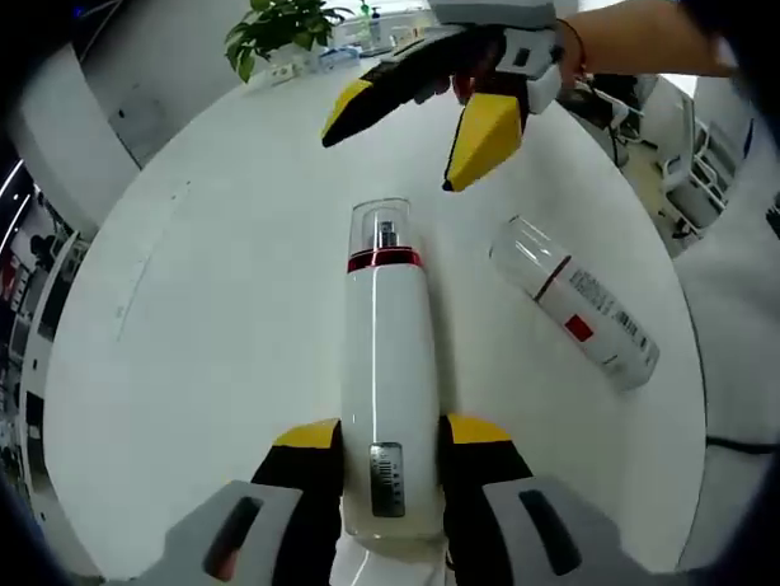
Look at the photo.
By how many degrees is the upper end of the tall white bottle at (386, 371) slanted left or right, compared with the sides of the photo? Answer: Left by 2 deg.
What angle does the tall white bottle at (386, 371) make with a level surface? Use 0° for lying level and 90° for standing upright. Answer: 1 deg.
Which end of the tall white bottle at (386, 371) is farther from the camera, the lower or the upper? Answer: Upper.
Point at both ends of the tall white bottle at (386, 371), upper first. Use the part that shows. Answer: (380, 199) and (393, 541)
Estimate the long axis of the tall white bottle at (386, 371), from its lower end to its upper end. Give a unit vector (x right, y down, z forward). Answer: (-0.04, -0.87, 0.49)
